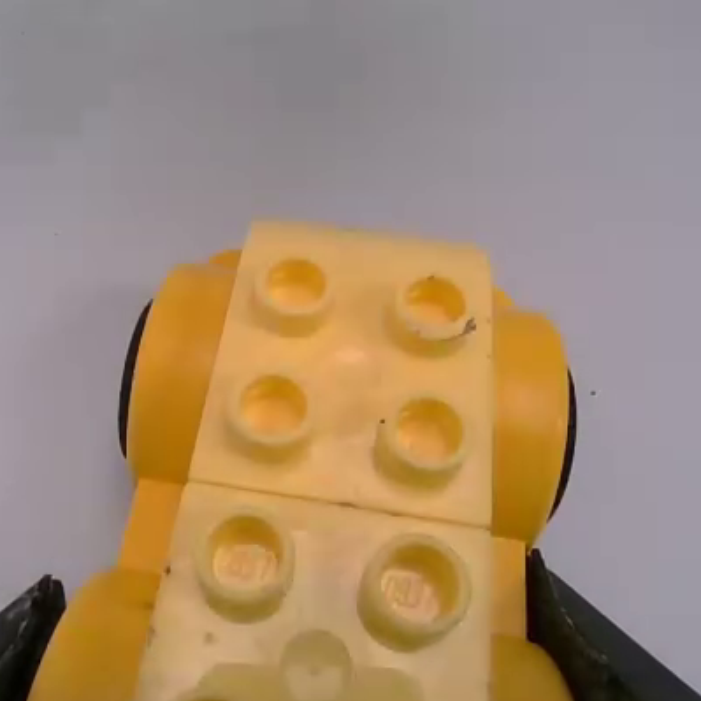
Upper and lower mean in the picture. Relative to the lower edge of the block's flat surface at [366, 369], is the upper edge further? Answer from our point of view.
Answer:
Yes.
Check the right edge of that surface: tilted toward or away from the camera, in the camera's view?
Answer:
Away.
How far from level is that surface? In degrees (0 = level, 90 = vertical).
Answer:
4 degrees.
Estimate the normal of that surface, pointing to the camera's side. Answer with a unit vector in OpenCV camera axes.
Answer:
(0.13, -0.46, -0.88)
